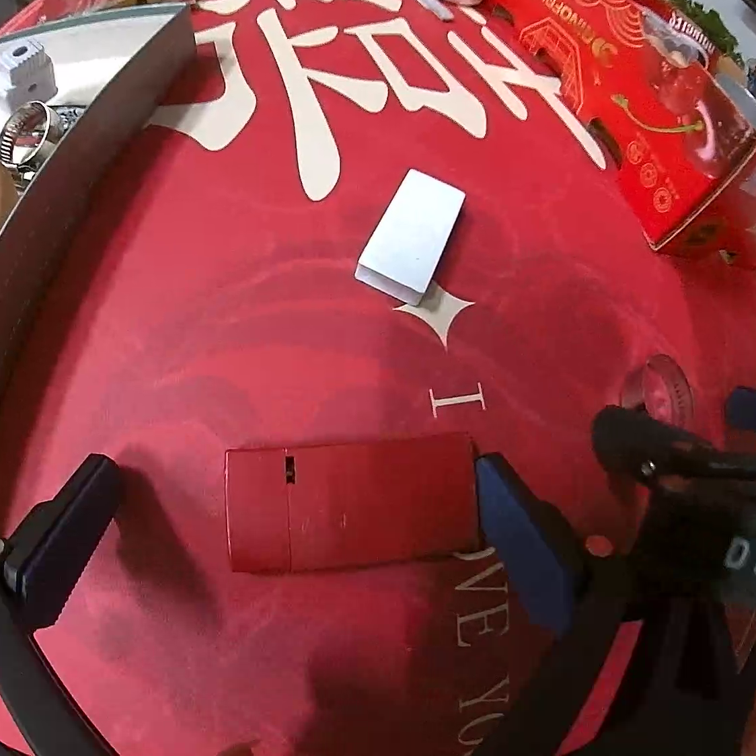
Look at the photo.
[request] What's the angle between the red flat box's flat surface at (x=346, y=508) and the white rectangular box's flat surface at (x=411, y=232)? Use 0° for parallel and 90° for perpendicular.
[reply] 1°
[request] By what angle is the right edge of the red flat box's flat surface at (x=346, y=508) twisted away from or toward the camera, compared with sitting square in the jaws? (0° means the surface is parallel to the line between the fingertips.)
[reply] 1° toward the camera
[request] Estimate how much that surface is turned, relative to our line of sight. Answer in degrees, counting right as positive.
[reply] 7
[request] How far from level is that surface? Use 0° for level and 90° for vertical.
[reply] 1°
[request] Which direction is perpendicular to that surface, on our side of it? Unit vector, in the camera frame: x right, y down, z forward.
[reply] x=0.18, y=-0.26, z=-0.95
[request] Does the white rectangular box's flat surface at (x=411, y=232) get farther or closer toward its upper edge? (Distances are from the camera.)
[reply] farther
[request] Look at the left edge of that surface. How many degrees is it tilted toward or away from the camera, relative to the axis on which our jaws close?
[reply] 1° away from the camera
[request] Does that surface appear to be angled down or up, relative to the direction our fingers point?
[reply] up
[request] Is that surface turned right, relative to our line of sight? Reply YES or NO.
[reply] YES
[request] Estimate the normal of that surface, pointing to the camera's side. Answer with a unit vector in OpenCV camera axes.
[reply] x=0.18, y=-0.28, z=-0.94
